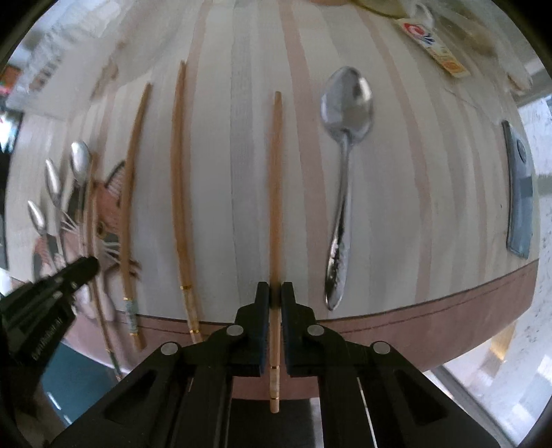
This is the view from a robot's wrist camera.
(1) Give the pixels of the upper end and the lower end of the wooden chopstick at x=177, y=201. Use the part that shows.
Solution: x=185, y=61 and x=199, y=342
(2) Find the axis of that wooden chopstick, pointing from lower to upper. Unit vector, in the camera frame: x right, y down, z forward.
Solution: [-0.11, -0.99, 0.03]
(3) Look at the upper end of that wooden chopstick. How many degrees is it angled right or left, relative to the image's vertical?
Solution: Left by 3 degrees
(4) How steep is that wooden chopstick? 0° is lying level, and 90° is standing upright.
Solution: 2 degrees
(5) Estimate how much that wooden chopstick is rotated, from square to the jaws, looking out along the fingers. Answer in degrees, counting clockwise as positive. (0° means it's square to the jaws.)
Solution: -7
